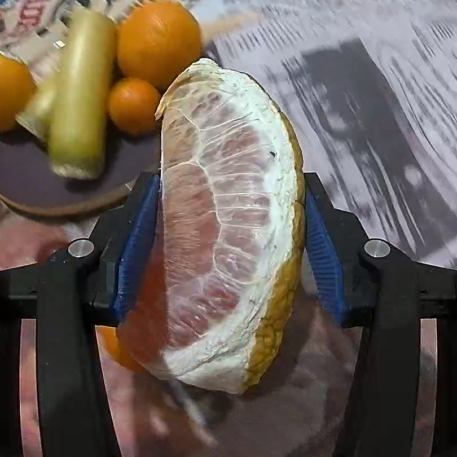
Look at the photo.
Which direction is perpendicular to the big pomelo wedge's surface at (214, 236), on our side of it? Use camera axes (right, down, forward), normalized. (-0.38, -0.19, -0.90)
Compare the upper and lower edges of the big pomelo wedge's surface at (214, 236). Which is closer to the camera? lower
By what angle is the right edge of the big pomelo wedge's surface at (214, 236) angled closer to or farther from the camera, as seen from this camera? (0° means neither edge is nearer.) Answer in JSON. {"direction": "closer", "degrees": 25}
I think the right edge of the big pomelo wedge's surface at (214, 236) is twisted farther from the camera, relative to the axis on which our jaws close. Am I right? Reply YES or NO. NO
